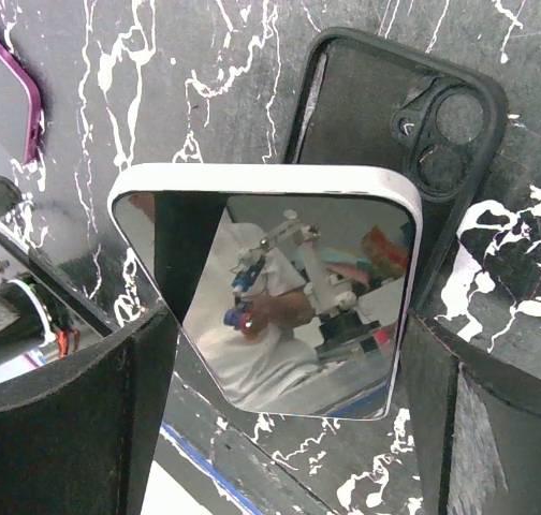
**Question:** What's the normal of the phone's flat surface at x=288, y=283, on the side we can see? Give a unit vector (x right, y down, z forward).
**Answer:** [-0.13, 0.79, -0.60]

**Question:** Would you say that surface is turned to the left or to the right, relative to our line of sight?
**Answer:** Left

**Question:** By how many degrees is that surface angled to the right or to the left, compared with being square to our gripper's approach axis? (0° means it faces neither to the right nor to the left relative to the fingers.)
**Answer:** 5 degrees left

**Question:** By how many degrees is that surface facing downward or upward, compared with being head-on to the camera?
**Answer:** 56 degrees down

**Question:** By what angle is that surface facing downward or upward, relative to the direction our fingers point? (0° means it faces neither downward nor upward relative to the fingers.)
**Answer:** 3 degrees down

